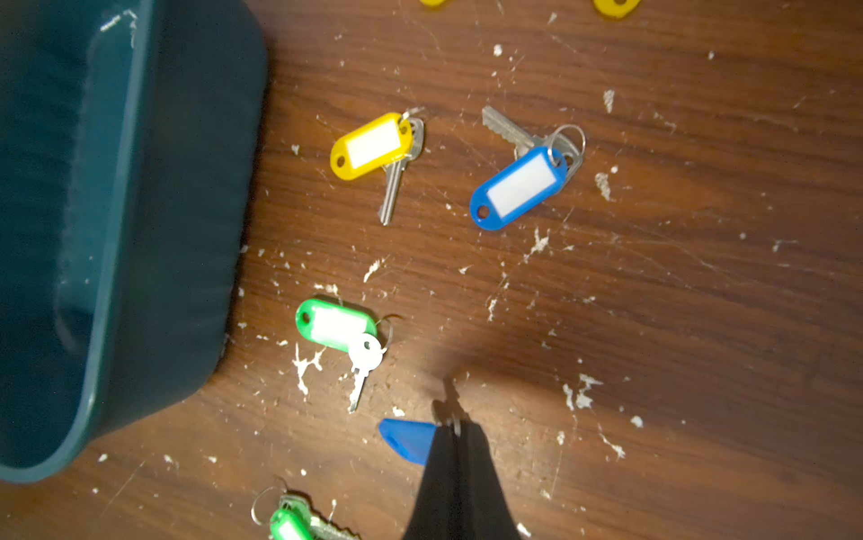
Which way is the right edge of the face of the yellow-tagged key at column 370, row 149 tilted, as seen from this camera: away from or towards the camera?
Towards the camera.

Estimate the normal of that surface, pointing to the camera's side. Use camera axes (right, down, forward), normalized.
(-0.31, 0.05, -0.95)

